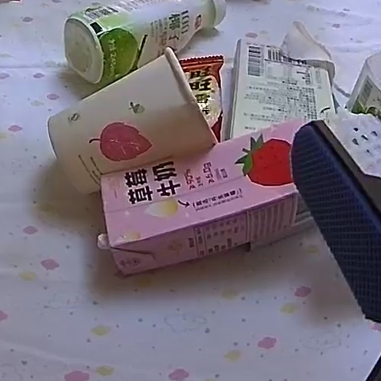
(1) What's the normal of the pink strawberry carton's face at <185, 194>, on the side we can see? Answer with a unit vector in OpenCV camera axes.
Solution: [-0.07, -0.58, -0.81]
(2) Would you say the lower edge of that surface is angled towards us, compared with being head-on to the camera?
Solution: Yes.
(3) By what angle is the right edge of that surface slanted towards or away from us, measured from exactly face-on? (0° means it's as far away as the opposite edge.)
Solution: Towards by 5°.
